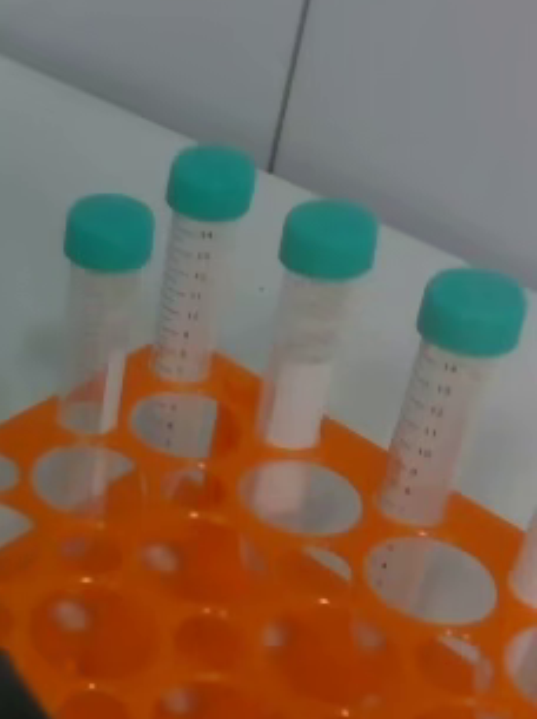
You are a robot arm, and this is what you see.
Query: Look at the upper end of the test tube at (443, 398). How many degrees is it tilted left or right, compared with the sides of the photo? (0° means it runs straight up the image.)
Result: Right by 18 deg.
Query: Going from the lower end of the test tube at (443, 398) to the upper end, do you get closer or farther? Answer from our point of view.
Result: Closer.
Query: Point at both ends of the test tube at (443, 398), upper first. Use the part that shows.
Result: (486, 271) and (402, 523)
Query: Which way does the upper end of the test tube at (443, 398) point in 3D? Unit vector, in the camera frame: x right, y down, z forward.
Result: (0.15, -0.75, -0.65)
